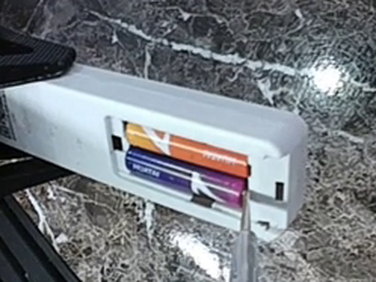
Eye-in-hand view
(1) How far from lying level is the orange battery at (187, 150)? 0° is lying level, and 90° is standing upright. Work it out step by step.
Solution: Ends: left (123, 131); right (250, 168)
Axis, right to left (right, down, forward): [-0.85, -0.24, 0.47]
Up: [-0.54, -0.20, -0.82]
Result: 8 deg
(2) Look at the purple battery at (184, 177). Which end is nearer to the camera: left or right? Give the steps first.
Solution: Ends: left (124, 158); right (245, 196)
Axis, right to left (right, down, forward): [-0.85, -0.24, 0.47]
Result: Right
